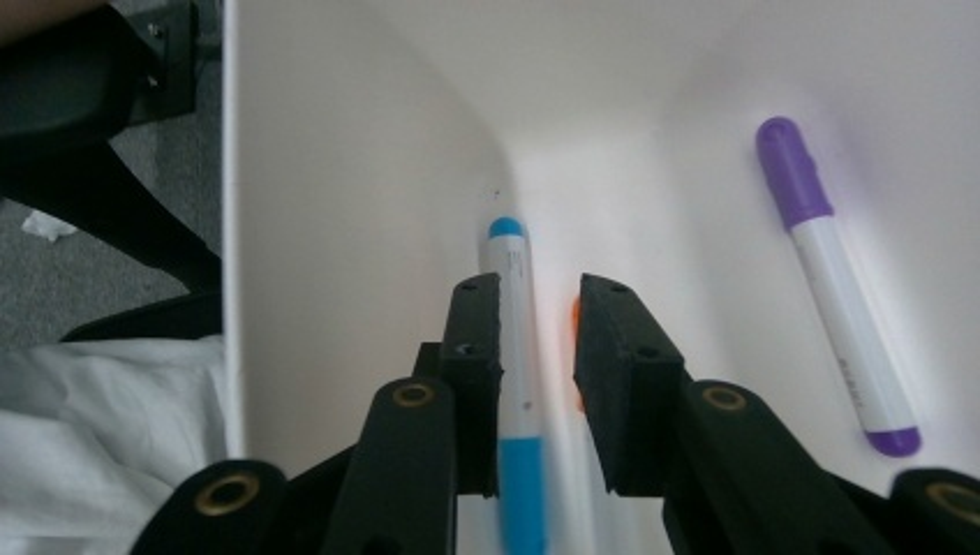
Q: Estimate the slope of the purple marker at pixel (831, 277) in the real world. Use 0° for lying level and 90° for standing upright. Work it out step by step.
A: Ends: lower (902, 455); upper (769, 120)
Axis, upper to lower (right, down, forward): x=0.20, y=0.95, z=-0.25
Up: x=-0.18, y=-0.24, z=-0.95
Result: 1°
